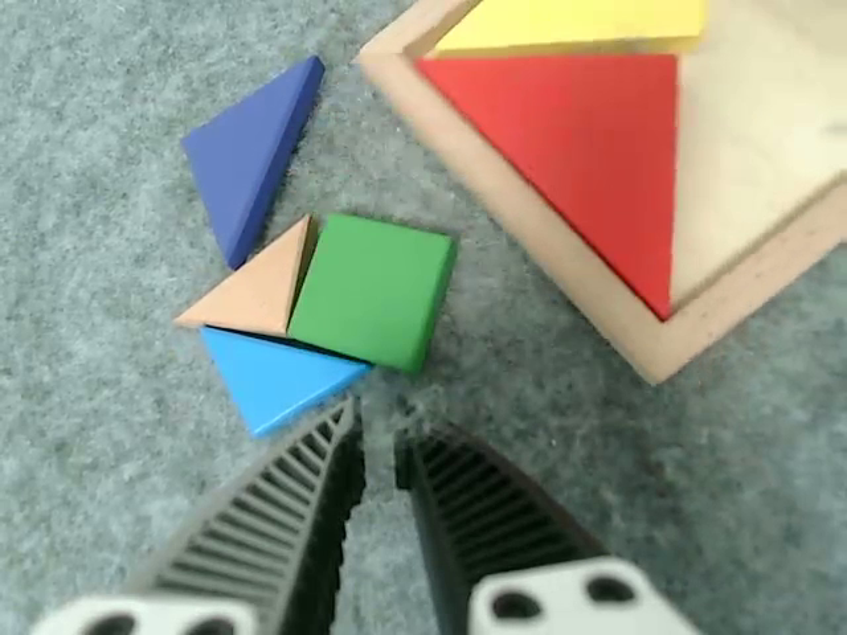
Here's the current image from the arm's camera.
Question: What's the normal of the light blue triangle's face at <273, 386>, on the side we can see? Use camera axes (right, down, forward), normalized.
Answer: x=-0.23, y=-0.29, z=-0.93

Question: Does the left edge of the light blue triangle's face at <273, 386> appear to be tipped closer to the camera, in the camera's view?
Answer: No

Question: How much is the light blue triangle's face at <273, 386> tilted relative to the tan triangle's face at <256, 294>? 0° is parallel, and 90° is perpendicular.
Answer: 6 degrees

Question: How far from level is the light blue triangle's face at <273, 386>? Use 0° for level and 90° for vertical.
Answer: 3 degrees

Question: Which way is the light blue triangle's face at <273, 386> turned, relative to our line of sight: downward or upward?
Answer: Up

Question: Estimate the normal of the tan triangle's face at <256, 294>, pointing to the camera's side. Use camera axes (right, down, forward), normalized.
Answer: x=-0.30, y=-0.35, z=-0.89

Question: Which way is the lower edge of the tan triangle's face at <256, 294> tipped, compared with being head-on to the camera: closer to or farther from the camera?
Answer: Closer

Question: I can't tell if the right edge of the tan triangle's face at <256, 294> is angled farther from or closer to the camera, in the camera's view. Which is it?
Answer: Closer

